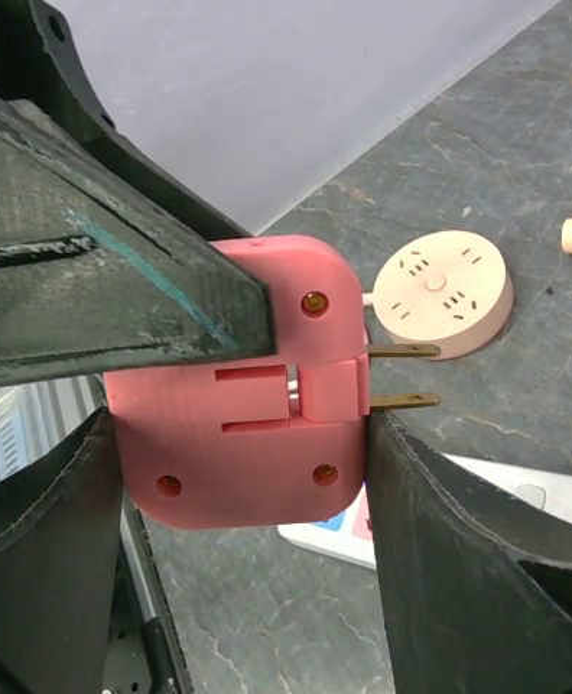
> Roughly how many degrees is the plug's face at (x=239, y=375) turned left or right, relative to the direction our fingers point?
0°
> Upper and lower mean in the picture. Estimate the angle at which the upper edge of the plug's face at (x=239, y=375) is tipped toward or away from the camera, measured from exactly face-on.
toward the camera by 19°
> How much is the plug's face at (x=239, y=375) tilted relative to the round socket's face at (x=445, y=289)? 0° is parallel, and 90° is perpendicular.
56°
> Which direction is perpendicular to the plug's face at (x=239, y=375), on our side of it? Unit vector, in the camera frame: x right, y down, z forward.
x=0.04, y=0.27, z=-0.96
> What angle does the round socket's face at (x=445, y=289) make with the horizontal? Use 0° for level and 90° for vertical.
1°
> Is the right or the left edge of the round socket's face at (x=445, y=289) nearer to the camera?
the right edge
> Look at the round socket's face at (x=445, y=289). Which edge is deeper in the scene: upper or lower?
the upper edge
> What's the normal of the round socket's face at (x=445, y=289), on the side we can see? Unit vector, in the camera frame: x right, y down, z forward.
x=-0.45, y=-0.50, z=-0.74
